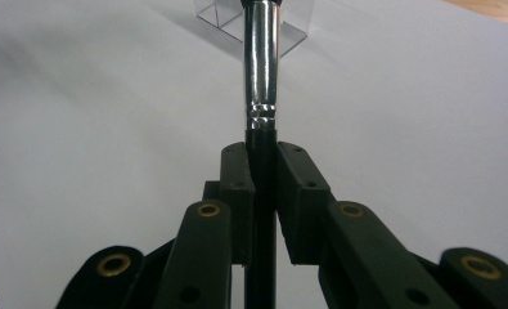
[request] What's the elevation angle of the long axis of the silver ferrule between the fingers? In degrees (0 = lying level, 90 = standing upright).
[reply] 36°
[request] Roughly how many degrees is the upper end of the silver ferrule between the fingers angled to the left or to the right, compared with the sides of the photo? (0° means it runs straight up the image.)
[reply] 1° right
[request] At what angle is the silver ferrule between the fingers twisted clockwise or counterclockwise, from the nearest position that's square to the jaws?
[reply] 0°
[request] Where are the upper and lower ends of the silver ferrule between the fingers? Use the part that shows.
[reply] [262, 1] and [261, 129]
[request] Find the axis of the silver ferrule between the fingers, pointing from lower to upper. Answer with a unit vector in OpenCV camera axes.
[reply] [0.01, -1.00, -0.09]
